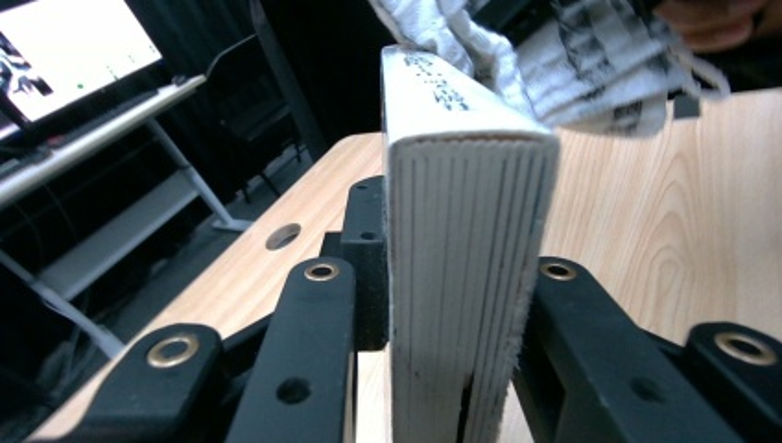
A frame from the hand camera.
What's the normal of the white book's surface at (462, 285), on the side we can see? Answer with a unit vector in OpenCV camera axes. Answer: (-0.02, 0.45, -0.89)
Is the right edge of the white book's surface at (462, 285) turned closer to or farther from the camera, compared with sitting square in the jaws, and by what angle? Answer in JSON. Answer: {"direction": "closer", "degrees": 1}
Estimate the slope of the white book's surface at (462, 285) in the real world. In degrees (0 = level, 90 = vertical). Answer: 82 degrees
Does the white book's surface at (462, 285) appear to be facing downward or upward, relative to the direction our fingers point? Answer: down
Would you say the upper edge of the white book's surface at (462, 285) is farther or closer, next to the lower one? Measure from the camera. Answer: closer
